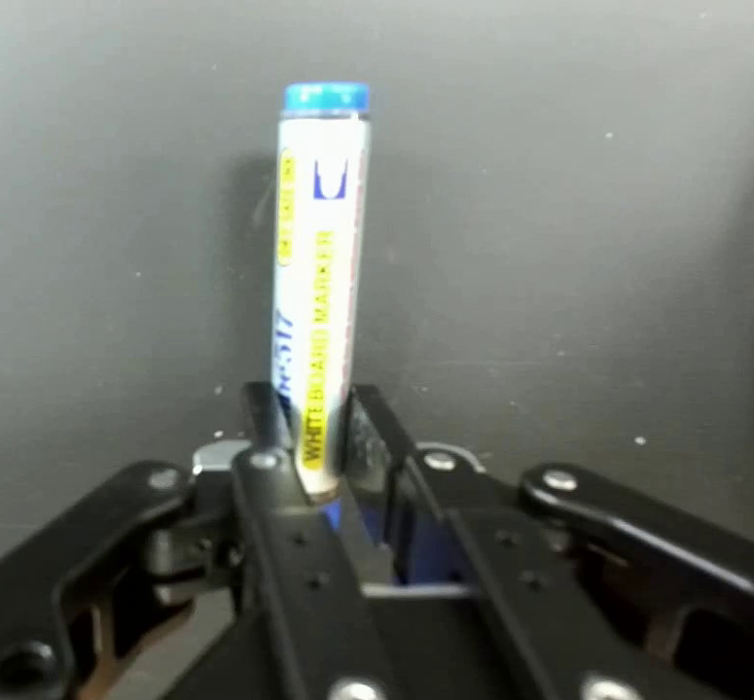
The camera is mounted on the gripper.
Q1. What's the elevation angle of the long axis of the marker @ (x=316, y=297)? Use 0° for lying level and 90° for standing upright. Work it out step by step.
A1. Ends: upper (x=320, y=82); lower (x=313, y=501)
Axis, lower to upper (right, down, forward): (0.04, -0.95, -0.32)
Up: (0.23, 0.23, -0.94)
Result: 5 degrees

